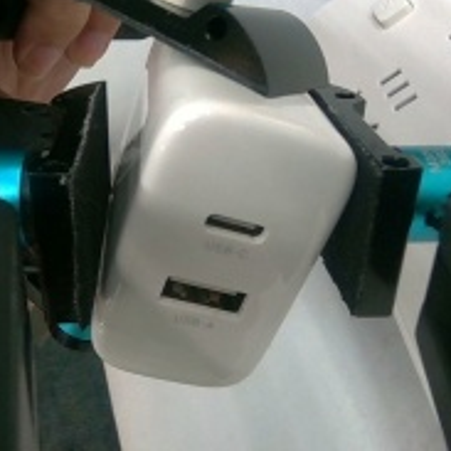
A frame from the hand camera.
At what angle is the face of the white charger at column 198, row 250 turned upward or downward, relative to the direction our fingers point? 7° downward
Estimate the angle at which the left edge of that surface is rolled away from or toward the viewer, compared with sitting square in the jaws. 5° away from the viewer
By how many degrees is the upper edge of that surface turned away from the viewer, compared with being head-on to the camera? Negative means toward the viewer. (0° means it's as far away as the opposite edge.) -34
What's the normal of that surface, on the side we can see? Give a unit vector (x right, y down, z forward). (0.03, 0.53, -0.85)
